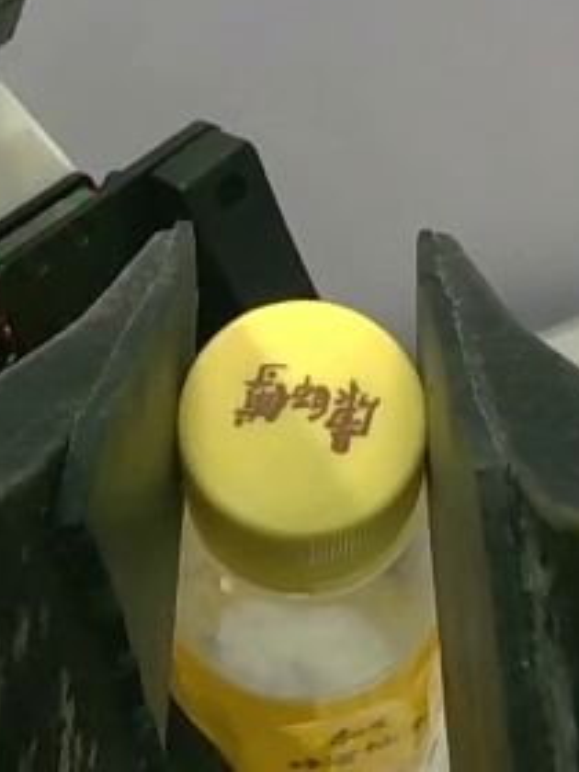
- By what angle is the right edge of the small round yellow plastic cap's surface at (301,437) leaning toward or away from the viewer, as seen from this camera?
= toward the viewer by 5°
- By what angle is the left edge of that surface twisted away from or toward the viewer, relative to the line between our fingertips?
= away from the viewer by 1°
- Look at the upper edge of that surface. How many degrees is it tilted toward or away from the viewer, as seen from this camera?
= away from the viewer by 19°
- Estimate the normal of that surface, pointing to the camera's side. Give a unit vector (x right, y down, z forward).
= x=-0.10, y=-0.37, z=-0.92
